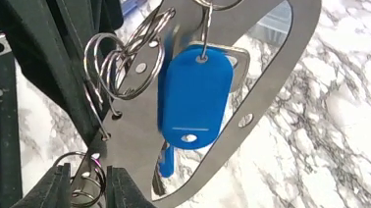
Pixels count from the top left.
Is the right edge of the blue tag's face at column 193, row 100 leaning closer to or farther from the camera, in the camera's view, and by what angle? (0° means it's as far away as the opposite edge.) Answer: Farther from the camera by 3°
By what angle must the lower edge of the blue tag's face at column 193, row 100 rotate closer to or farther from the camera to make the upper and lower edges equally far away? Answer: Turn it closer to the camera by 24°
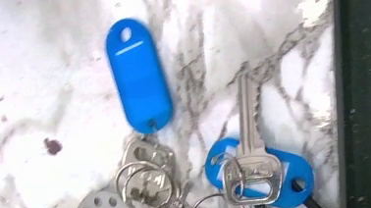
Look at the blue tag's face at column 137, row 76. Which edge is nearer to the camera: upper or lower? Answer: The lower edge
